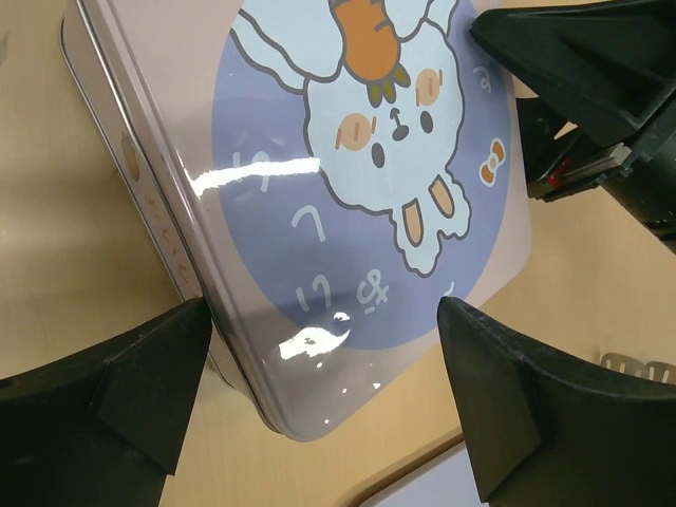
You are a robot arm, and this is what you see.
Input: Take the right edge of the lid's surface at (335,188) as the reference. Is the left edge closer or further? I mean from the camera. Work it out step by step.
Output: Normal (right, down, forward): (0.57, 0.09, -0.82)
Result: closer
